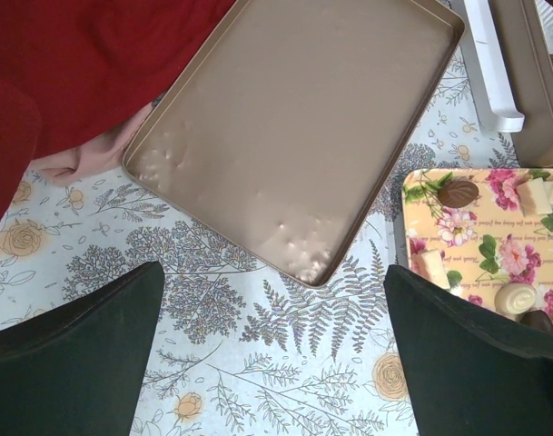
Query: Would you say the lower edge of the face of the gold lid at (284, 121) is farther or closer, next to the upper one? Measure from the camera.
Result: Closer
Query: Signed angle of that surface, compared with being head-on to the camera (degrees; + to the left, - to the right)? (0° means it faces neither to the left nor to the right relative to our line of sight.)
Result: -11
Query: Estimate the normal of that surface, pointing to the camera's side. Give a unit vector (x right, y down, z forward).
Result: (0.15, -0.19, -0.97)
